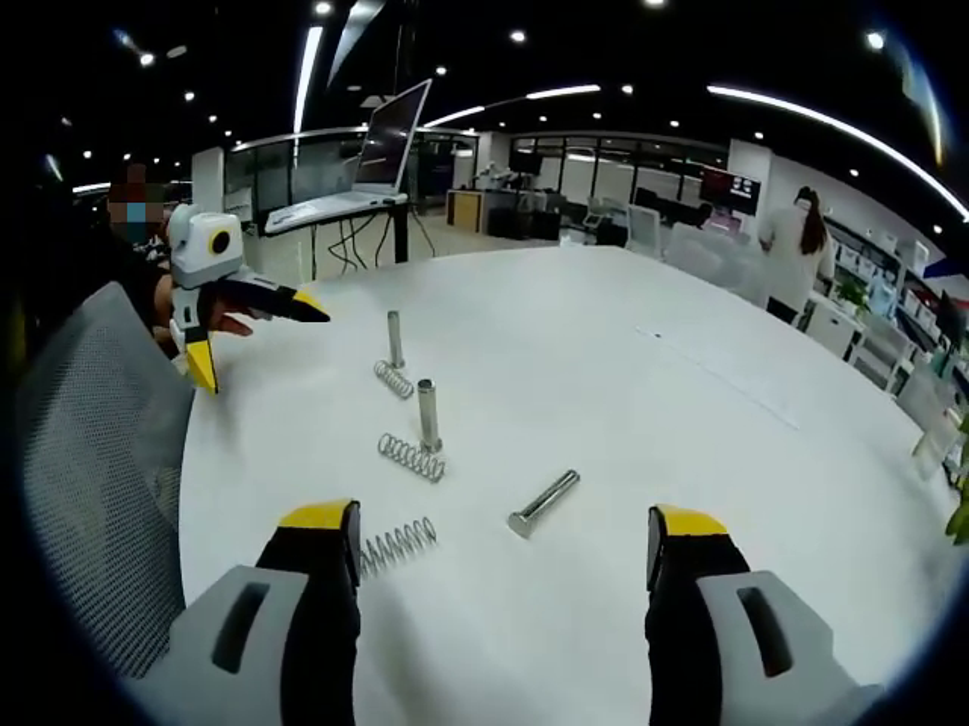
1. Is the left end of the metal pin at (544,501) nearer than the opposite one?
Yes
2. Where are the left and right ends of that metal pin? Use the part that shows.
(512,530) and (575,472)
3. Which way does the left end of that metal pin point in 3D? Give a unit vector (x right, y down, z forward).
x=-0.72, y=0.32, z=-0.61
